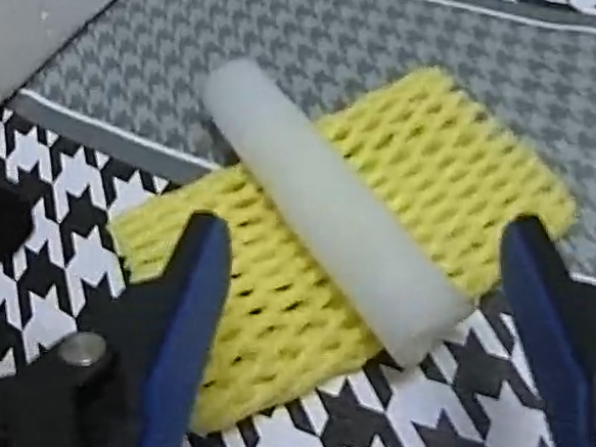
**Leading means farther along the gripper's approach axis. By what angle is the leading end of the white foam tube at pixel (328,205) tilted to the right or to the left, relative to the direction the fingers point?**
38 degrees to the left

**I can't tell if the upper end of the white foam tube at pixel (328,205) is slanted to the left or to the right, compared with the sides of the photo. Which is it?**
To the left

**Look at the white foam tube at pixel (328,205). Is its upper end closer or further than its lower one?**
Further

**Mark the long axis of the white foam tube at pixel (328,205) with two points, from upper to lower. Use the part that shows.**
(218,65) and (443,341)

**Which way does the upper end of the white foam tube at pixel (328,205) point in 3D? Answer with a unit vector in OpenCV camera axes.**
[-0.51, -0.68, 0.52]

